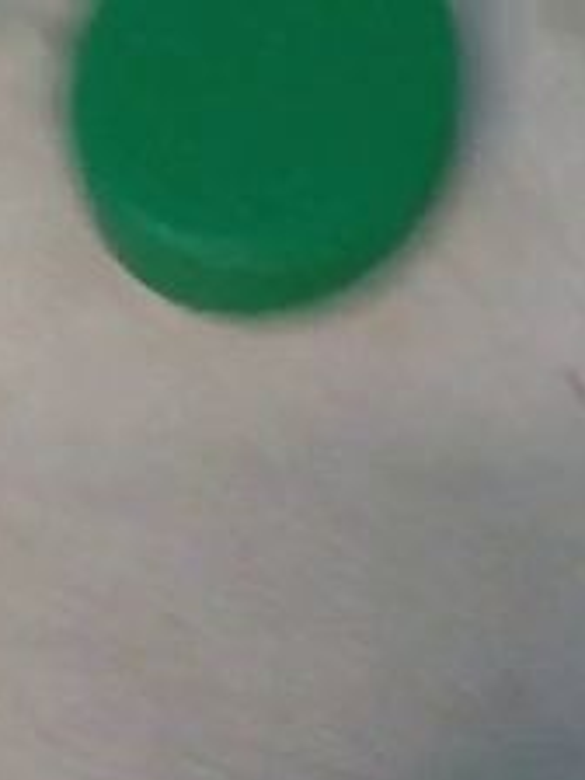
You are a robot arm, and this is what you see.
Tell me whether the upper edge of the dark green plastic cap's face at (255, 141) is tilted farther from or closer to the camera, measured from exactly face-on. Farther
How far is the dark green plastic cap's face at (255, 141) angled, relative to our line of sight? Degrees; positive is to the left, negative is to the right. 4
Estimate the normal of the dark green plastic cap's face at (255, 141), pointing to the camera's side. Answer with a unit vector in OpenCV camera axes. [-0.03, -0.29, -0.96]
